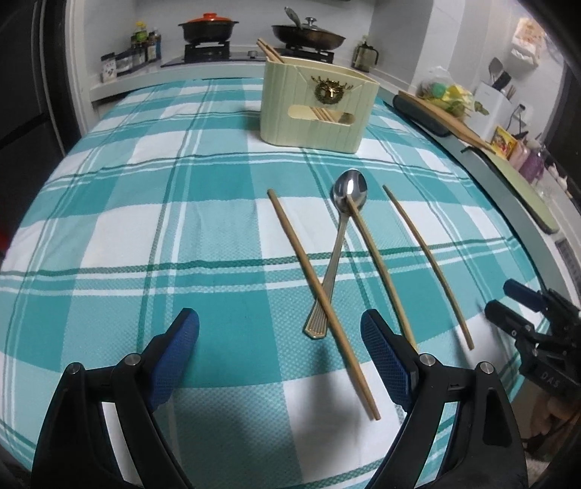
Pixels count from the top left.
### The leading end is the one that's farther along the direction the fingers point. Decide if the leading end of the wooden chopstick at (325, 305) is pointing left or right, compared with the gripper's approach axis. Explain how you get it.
Ends: upper (268, 189); lower (378, 419)
Axis, lower to upper (right, down, forward): x=-0.36, y=-0.75, z=0.55
Fingers: x=-0.06, y=-0.24, z=0.97
Result: left

